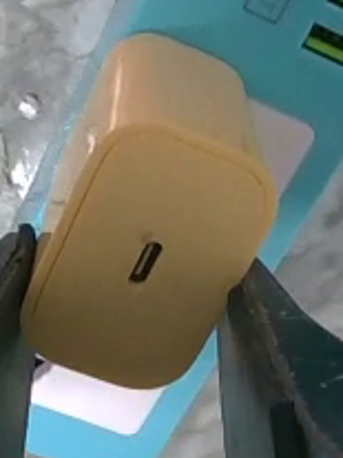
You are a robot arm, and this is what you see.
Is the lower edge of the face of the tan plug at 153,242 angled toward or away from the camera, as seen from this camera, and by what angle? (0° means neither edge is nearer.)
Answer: Away from the camera by 30 degrees
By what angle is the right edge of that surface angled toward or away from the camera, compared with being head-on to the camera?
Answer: Away from the camera by 1 degree
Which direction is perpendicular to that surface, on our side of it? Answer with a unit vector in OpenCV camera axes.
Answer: x=0.04, y=0.48, z=-0.88
